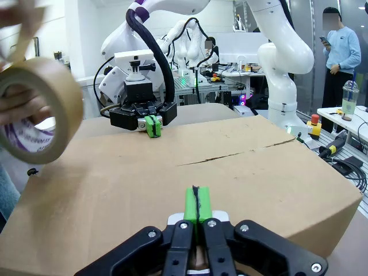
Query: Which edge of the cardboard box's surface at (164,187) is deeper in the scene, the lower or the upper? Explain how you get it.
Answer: Normal (right, down, forward): (-0.05, -0.92, -0.40)
Result: Upper.
